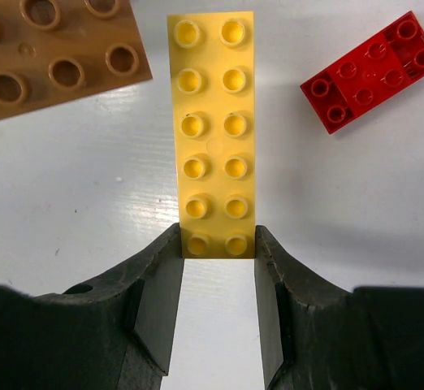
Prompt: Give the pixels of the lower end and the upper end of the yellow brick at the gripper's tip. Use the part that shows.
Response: (x=219, y=259) and (x=208, y=12)

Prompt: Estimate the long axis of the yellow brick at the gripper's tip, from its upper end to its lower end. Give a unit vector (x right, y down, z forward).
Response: (0.05, 0.96, 0.27)

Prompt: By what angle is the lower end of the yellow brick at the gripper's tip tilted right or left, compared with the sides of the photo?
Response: 3 degrees right

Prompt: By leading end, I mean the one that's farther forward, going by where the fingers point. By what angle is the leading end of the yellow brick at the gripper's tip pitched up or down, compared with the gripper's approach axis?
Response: 55 degrees up

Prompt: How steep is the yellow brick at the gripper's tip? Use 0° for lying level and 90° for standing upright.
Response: 6 degrees

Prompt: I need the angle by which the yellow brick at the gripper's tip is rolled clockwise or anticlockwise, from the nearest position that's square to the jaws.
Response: 2 degrees anticlockwise

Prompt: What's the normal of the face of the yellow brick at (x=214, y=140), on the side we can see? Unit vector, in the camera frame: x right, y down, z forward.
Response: (-0.10, 0.27, -0.96)

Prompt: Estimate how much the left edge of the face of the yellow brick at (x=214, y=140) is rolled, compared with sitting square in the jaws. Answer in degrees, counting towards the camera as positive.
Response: -2

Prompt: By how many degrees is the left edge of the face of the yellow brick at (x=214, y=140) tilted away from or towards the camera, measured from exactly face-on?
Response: 6 degrees away

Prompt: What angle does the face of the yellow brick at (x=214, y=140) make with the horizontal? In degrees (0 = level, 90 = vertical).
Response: 11 degrees

